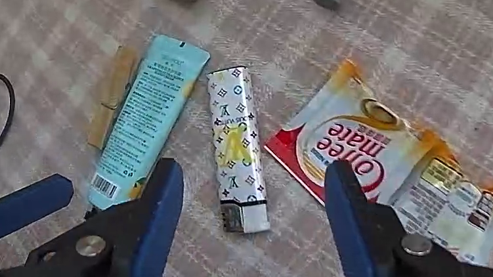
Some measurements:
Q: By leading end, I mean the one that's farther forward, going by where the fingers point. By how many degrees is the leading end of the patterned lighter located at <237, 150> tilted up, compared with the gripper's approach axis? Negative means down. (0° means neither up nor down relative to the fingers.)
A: 58
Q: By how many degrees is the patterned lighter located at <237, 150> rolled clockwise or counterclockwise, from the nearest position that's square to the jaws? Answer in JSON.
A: {"direction": "counterclockwise", "degrees": 8}
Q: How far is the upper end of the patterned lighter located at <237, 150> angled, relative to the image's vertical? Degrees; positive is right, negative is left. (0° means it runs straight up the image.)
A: -7
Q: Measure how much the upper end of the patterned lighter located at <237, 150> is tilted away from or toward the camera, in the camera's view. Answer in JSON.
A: {"direction": "away", "degrees": 5}
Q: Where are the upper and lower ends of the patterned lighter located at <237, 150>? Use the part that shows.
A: <228, 67> and <247, 234>
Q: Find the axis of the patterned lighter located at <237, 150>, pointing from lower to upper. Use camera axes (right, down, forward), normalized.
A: x=-0.12, y=-0.99, z=0.11
